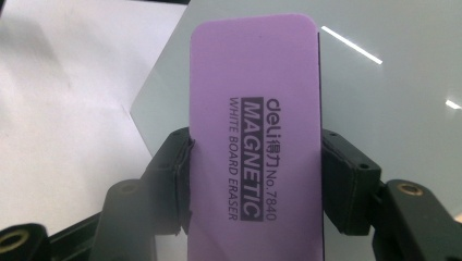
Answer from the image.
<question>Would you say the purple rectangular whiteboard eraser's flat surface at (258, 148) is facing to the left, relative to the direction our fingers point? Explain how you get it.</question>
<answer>Normal (right, down, forward): [-0.18, -0.04, -0.98]
Fingers: [-0.01, -0.31, 0.95]
Result: yes</answer>
